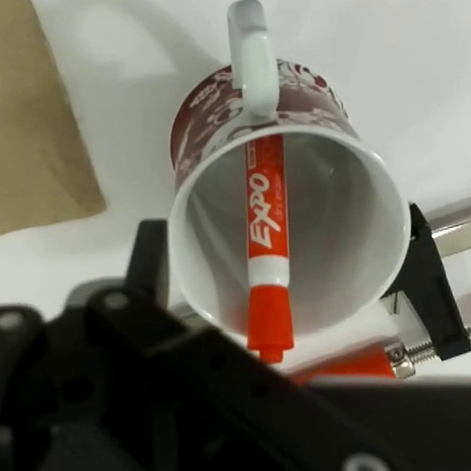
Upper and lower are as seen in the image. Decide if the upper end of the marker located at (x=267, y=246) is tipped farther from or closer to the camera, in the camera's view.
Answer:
farther from the camera
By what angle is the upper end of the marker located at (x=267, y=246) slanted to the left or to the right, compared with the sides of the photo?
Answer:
2 degrees to the left
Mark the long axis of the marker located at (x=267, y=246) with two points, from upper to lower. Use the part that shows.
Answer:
(x=263, y=135) and (x=271, y=362)
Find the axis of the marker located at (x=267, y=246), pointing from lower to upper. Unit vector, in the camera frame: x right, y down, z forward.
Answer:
(-0.01, -0.96, 0.29)
